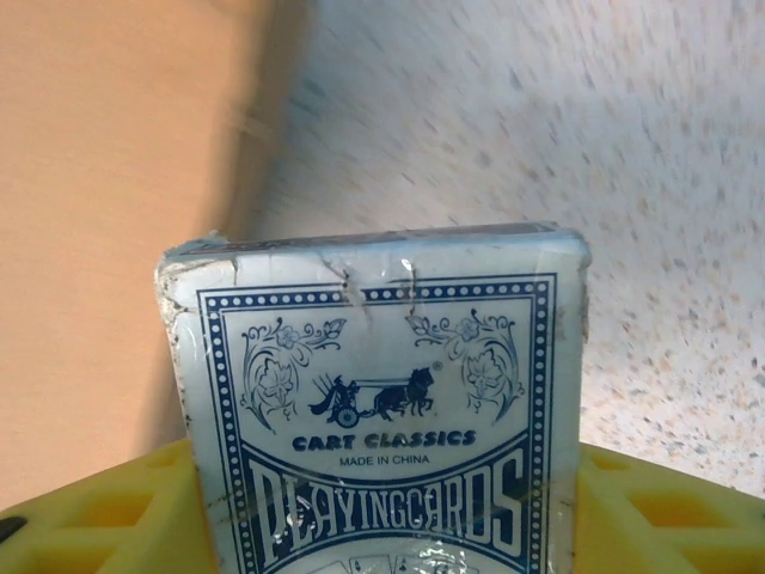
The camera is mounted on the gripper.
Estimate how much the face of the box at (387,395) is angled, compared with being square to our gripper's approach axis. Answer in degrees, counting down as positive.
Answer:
-16
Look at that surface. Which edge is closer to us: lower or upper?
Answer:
The upper edge
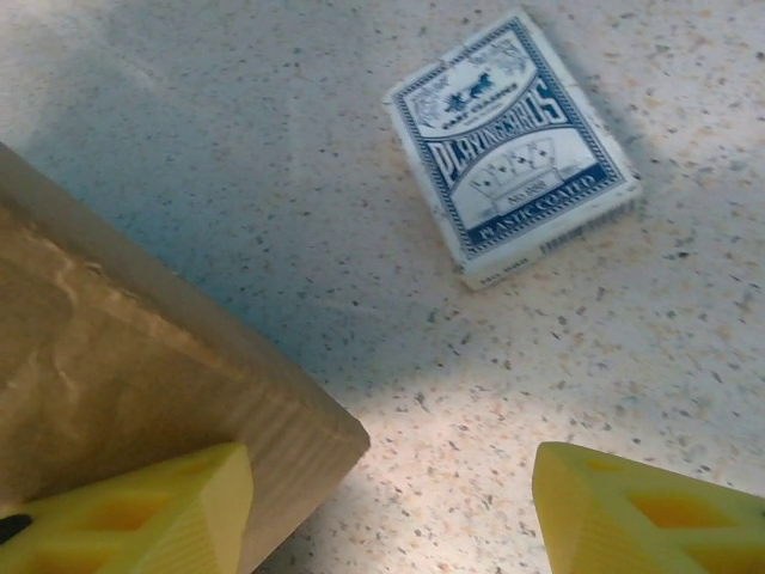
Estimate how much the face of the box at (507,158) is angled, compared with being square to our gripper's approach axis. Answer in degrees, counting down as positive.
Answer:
-40
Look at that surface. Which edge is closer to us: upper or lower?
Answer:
The lower edge
